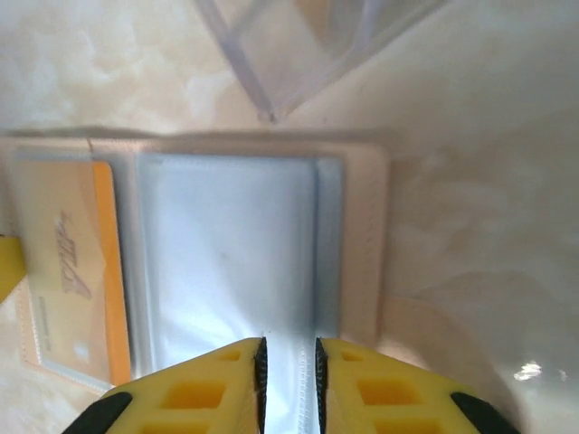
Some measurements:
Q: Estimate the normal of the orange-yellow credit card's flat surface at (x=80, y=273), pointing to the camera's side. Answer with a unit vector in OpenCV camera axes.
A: [-0.40, 0.20, -0.89]
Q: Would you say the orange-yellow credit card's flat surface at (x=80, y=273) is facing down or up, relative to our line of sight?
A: Down
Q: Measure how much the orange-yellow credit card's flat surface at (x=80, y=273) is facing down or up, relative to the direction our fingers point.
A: Up by 13°
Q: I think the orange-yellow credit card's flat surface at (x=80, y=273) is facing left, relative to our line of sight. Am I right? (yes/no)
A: Yes
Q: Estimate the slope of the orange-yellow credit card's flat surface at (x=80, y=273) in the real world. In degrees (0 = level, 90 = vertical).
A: 2°
